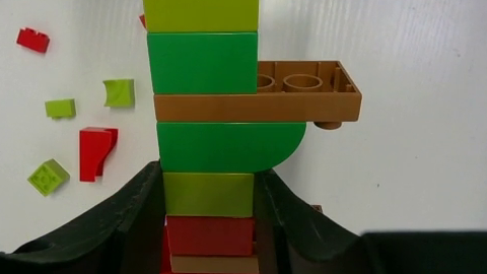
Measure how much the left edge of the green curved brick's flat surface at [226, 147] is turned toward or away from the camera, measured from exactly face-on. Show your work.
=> Normal (right, down, forward): x=-0.01, y=0.51, z=-0.86
Result: 3 degrees away from the camera
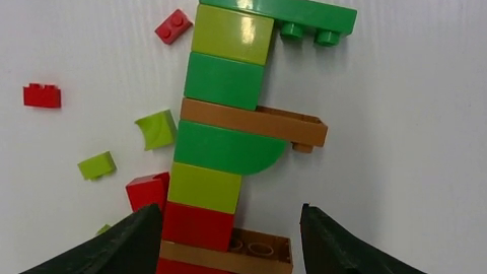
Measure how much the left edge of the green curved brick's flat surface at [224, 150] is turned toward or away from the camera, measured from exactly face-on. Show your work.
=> Normal (right, down, forward): x=-0.08, y=0.16, z=-0.98
Result: 7 degrees away from the camera
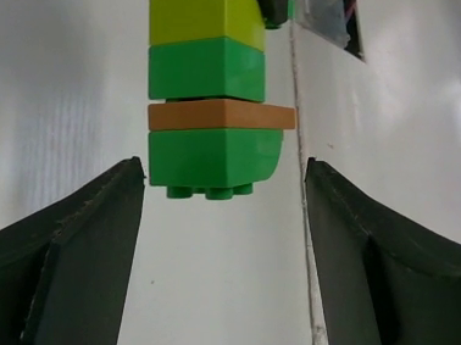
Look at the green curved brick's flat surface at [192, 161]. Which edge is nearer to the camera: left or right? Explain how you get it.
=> Normal (right, down, forward): x=-0.47, y=0.09, z=-0.88
Result: the right edge
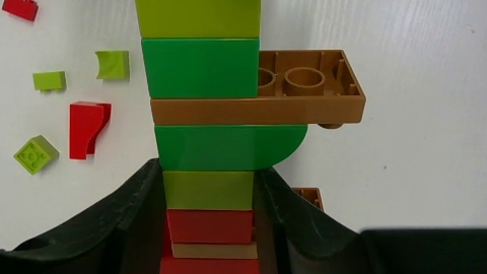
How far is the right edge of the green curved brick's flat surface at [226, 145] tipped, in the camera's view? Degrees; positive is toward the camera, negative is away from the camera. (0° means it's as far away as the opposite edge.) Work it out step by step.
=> Normal (right, down, forward): x=-0.02, y=0.60, z=-0.80
Result: 4
